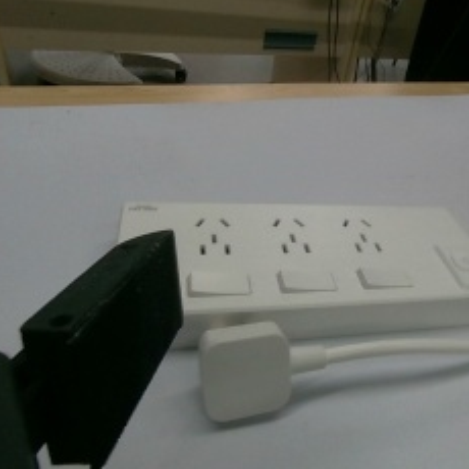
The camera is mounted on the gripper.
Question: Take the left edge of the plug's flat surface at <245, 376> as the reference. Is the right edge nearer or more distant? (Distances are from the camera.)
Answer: More distant

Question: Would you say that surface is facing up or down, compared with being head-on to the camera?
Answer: Down

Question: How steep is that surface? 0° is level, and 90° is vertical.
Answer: 66 degrees

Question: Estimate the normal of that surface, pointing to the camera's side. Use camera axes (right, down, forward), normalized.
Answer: (0.13, 0.26, -0.96)

